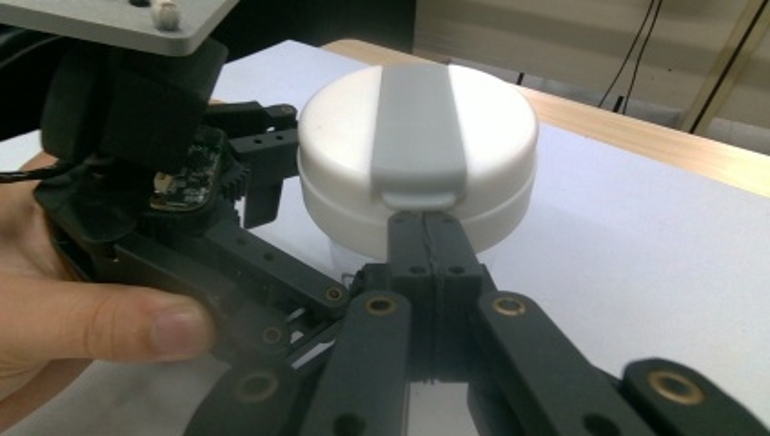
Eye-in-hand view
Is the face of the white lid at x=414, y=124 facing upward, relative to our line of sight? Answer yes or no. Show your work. Normal (right, down, forward): x=-0.02, y=-0.72, z=-0.70
Result: yes
